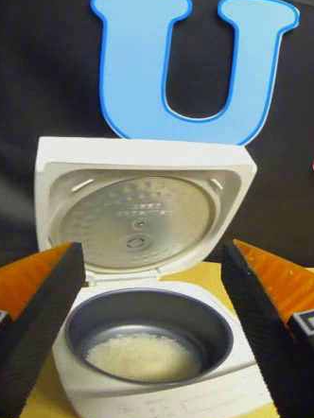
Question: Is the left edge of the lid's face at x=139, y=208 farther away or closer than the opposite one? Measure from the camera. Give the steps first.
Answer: Normal (right, down, forward): [0.30, 0.73, -0.61]
Result: closer

